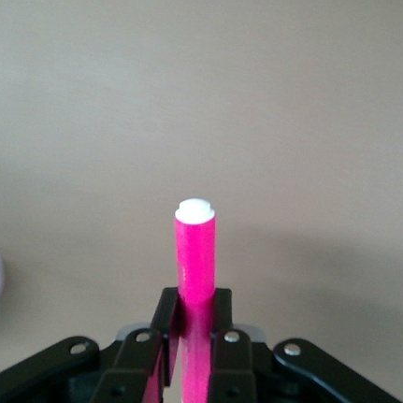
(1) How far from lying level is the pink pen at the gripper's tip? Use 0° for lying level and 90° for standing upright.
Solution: 15°.
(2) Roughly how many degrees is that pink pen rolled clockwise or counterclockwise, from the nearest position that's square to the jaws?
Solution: 2° clockwise.
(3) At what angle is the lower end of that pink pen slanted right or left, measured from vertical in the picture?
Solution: 0°.
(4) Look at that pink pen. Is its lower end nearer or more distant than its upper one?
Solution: More distant.
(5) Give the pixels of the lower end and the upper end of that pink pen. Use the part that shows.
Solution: (196, 402) and (195, 198)
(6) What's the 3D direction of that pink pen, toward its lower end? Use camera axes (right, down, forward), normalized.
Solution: x=0.00, y=0.93, z=0.36
